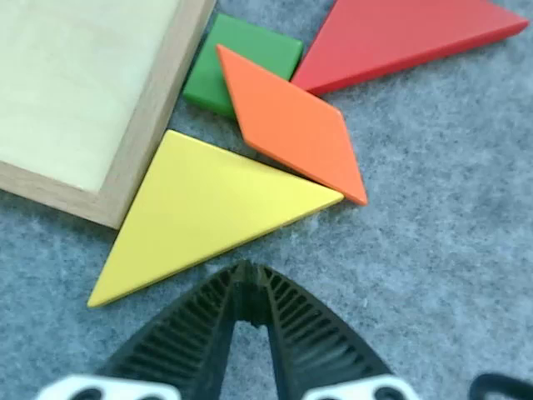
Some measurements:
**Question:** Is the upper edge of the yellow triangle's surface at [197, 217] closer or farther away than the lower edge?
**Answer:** farther away

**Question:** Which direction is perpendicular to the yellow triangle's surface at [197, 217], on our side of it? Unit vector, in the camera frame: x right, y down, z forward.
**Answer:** [-0.07, -0.18, -0.98]

